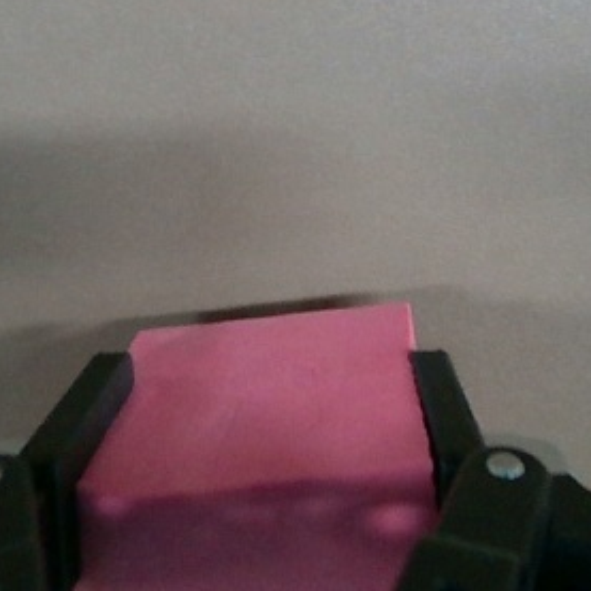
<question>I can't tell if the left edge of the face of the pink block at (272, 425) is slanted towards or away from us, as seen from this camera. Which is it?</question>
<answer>Away</answer>
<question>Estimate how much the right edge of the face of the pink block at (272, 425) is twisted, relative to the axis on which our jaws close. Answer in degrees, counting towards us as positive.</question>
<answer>6</answer>
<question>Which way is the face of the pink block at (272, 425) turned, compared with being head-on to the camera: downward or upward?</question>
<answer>Up</answer>
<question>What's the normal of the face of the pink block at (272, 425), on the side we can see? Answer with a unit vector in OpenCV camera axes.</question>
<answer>(-0.12, -0.90, -0.41)</answer>
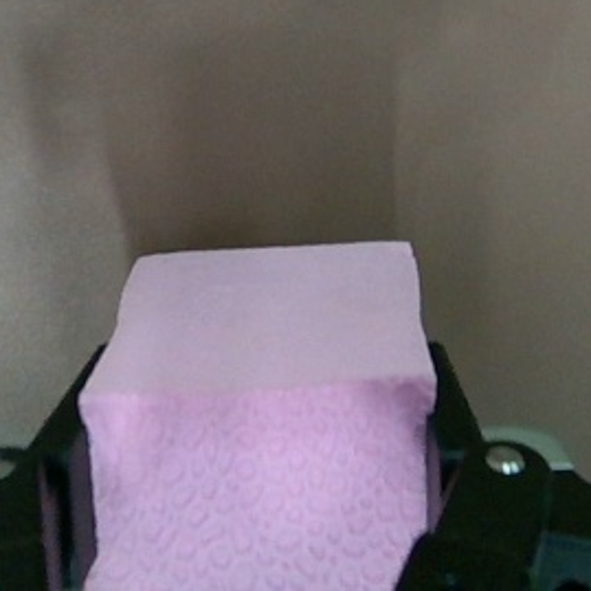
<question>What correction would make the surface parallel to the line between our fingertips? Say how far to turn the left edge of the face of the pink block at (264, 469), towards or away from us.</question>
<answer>Turn it away from us by 4°</answer>
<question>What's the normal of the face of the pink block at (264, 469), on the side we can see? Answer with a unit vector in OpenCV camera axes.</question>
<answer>(0.04, 0.17, -0.98)</answer>
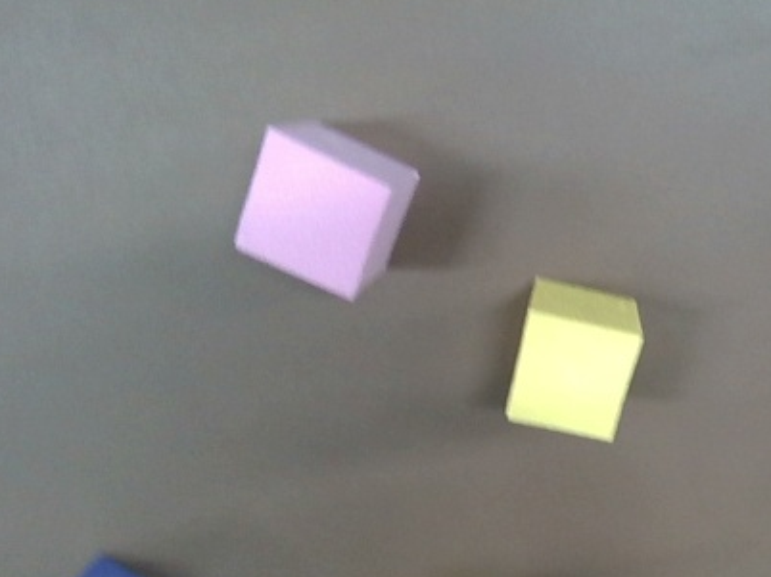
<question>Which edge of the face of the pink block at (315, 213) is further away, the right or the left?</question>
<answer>Left</answer>
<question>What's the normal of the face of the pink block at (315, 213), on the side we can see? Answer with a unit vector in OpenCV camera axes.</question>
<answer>(-0.24, 0.28, -0.93)</answer>
